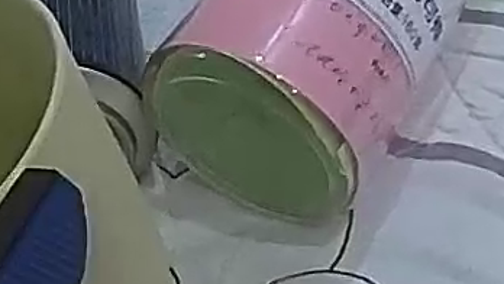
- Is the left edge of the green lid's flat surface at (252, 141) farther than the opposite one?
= Yes.
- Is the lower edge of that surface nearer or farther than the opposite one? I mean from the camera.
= Farther.
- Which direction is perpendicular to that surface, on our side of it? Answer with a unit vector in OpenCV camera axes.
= x=-0.52, y=0.69, z=-0.51
